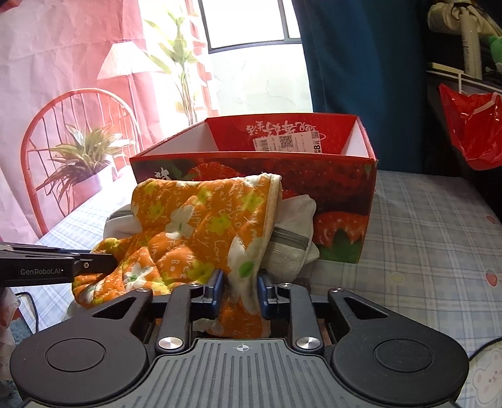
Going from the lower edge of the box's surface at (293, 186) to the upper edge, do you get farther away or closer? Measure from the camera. Closer.
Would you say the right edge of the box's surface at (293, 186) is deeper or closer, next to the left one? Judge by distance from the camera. Closer.
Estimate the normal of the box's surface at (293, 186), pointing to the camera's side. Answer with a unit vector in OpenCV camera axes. [-0.35, 0.53, -0.77]
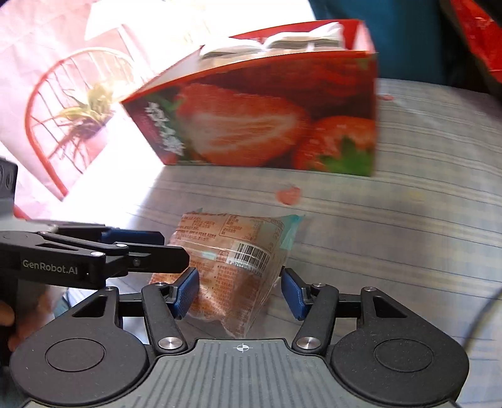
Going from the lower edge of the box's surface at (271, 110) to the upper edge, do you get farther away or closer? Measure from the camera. Closer.
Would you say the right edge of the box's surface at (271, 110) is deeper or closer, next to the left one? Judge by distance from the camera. Closer.
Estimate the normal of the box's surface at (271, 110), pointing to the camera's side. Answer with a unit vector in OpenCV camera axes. [-0.37, 0.78, -0.51]
